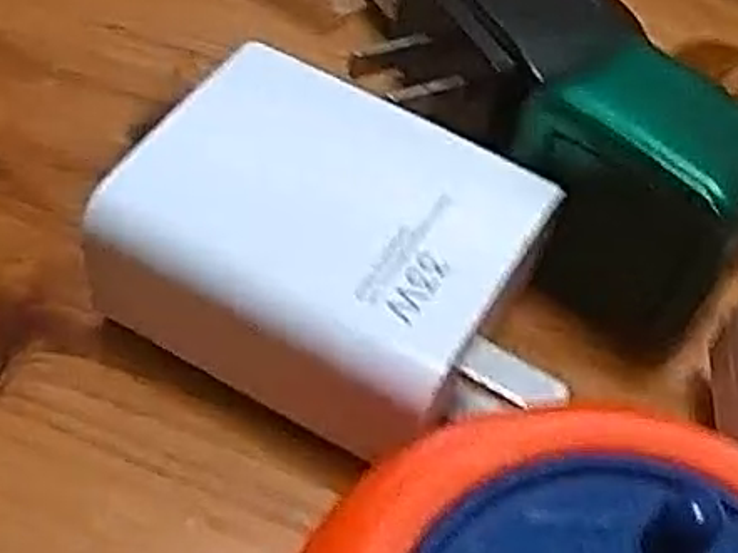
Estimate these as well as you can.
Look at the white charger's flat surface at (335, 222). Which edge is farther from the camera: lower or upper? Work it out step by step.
Normal (right, down, forward): x=0.11, y=-0.58, z=-0.80
Result: the upper edge

